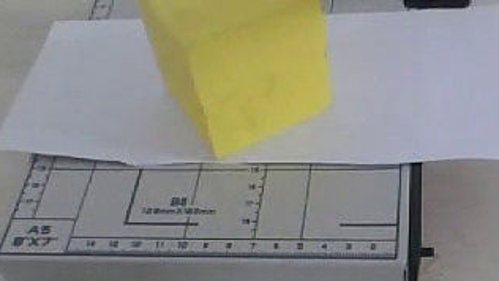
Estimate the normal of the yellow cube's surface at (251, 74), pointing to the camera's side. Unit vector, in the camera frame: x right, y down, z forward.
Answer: [0.42, 0.57, -0.70]
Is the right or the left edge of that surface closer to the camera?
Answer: Left.
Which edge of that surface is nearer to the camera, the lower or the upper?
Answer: Upper.
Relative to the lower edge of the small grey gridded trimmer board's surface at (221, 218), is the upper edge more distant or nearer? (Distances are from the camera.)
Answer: More distant.
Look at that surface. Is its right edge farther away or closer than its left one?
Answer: Closer.
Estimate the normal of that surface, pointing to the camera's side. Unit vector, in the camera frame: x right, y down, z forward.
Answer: [-0.17, -0.72, -0.68]
